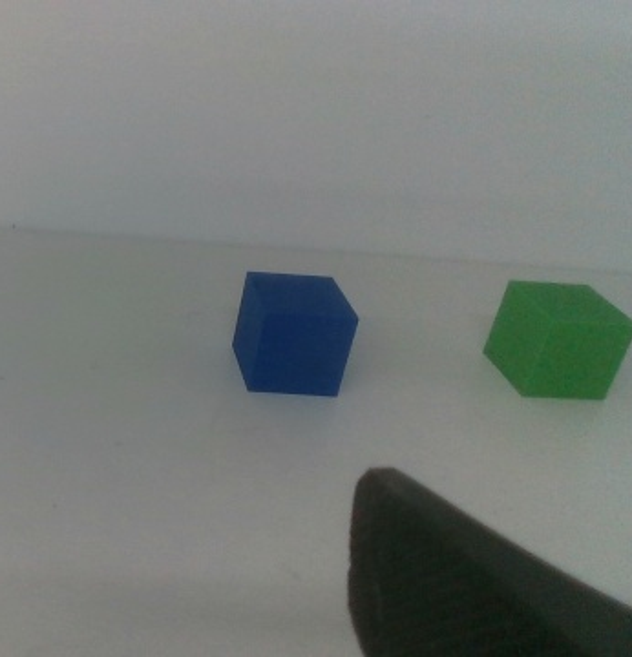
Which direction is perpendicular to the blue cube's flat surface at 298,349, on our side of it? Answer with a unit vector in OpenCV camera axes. [0.17, 0.53, -0.83]
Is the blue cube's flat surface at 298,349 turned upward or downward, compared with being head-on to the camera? down
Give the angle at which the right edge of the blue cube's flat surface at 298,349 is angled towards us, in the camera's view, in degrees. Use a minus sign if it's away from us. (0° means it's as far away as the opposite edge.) -11
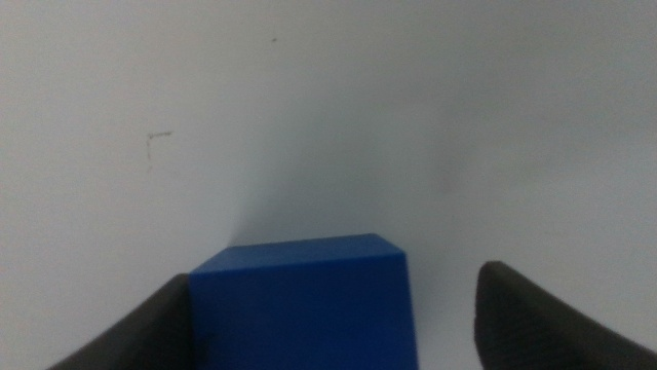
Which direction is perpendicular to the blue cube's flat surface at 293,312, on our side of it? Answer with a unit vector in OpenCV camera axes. [0.05, -0.05, -1.00]
